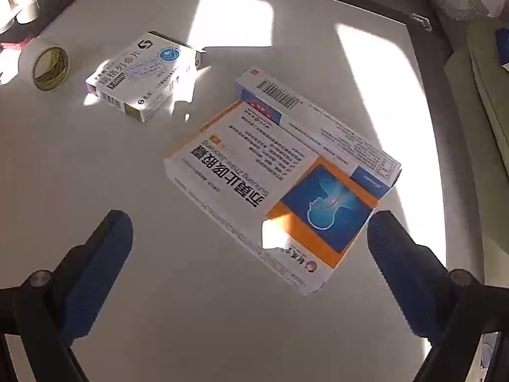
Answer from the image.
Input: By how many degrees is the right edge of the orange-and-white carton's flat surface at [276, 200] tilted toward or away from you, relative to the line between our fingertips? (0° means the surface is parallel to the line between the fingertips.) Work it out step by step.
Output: Normal (right, down, forward): x=0.07, y=-0.42, z=-0.90
Line between the fingertips: x=1.00, y=0.00, z=0.01
Result: 3 degrees away from me
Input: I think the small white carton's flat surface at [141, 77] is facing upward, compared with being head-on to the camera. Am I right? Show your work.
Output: Normal (right, down, forward): x=0.13, y=-0.44, z=-0.89
Result: yes
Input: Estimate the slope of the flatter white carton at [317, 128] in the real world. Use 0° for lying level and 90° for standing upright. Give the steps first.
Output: Ends: left [238, 75]; right [395, 183]
Axis, right to left (right, down, forward): x=-0.77, y=-0.61, z=0.19
Up: x=0.13, y=-0.46, z=-0.88
Result: 1 degree
